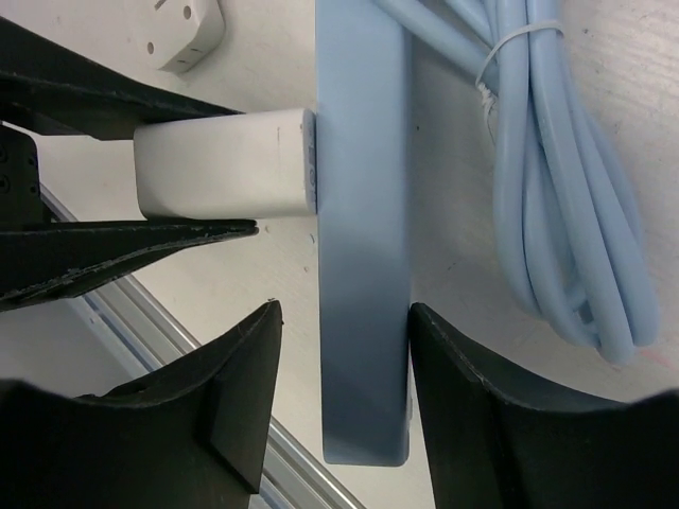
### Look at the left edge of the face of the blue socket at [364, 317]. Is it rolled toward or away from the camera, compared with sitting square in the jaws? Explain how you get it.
Normal (right, down, forward): [-0.18, 0.14, -0.97]
Line between the fingertips: [1.00, 0.00, -0.02]
Result: away

